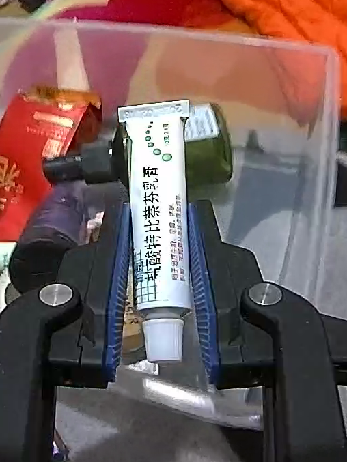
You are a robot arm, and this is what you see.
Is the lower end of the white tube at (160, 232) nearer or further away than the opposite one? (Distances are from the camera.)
Nearer.
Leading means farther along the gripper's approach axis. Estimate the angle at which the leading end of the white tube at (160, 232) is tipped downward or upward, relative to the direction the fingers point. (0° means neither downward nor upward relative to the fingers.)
37° upward.
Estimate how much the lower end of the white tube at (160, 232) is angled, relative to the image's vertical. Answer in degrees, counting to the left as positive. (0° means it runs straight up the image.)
-3
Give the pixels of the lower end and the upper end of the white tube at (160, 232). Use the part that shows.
(167, 361) and (153, 102)
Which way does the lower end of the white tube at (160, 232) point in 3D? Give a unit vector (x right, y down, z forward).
[0.06, 0.93, -0.37]
